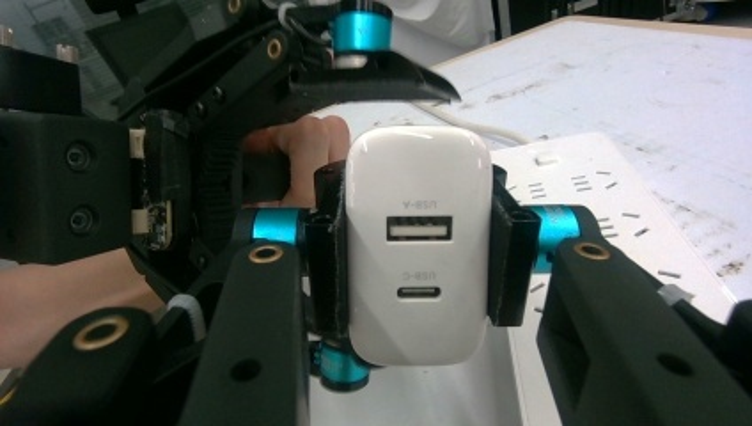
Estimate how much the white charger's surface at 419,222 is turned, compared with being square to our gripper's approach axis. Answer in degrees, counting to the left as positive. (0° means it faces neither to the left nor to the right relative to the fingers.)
2

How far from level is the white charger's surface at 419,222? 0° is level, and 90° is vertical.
63 degrees.

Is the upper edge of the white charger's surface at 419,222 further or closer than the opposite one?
Closer.

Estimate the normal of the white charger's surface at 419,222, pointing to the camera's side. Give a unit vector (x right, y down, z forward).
(-0.04, 0.12, -0.99)

